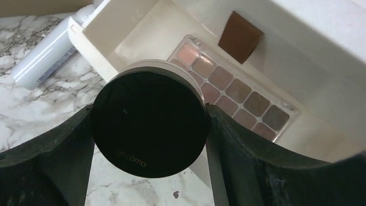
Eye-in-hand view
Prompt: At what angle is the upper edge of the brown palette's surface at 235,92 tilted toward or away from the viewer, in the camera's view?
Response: Away by 7 degrees

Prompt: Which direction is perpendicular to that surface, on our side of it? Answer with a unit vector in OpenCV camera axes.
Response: [-0.15, -0.07, -0.99]

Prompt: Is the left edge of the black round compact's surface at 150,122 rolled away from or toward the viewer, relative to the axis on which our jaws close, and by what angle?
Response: Away by 5 degrees

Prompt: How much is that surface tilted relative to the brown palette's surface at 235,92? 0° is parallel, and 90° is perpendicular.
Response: 24 degrees

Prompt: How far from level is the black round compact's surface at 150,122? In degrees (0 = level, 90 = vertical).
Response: 24 degrees

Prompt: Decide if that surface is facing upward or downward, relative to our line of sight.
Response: Down

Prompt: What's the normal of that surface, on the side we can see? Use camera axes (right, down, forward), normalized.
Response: [-0.03, 0.32, -0.95]

